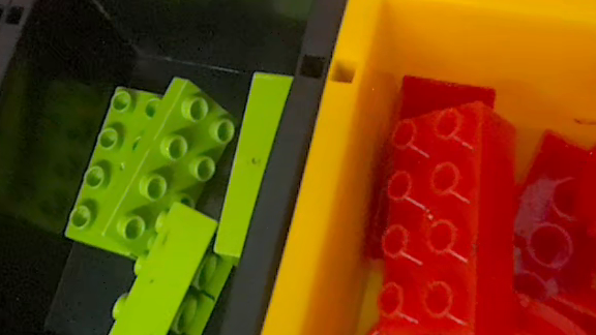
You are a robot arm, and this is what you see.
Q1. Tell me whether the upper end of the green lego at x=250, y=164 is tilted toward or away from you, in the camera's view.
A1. away from me

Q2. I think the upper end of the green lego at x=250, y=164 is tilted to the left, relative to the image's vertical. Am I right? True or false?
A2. false

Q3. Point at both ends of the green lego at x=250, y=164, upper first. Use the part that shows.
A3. x=274, y=72 and x=224, y=257

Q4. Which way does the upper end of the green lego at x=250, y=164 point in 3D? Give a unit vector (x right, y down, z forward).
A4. [0.25, -0.94, 0.24]

